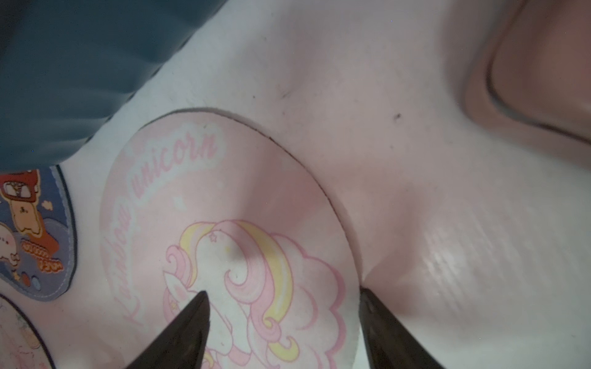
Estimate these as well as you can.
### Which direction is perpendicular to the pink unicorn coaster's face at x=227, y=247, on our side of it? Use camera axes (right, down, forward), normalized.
(-0.29, 0.18, -0.94)

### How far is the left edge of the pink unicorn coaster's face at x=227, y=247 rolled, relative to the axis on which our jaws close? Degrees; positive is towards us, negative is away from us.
-19

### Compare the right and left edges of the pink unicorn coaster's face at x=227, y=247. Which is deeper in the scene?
left

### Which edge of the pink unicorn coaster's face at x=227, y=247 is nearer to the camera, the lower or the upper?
upper

